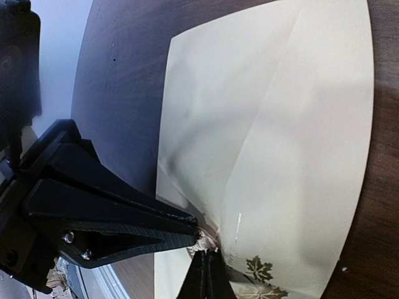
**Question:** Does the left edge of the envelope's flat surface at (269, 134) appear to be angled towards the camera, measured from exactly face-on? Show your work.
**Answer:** Normal (right, down, forward): (-0.75, -0.02, -0.66)
Result: No

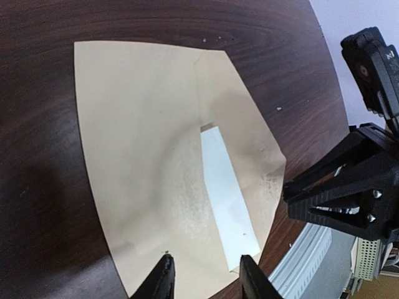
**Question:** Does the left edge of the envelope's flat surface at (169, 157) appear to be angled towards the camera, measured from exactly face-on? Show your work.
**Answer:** Normal (right, down, forward): (0.60, -0.06, -0.80)
Result: Yes

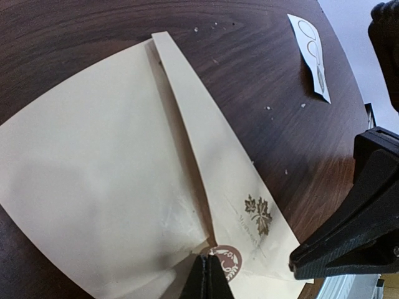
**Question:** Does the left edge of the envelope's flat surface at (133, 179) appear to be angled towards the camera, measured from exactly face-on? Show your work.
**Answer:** Normal (right, down, forward): (0.54, -0.15, -0.83)
Result: Yes

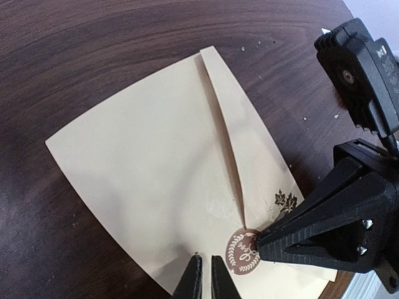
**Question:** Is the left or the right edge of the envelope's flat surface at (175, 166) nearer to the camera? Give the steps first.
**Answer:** Normal (right, down, forward): (0.40, -0.15, -0.90)
Result: Left

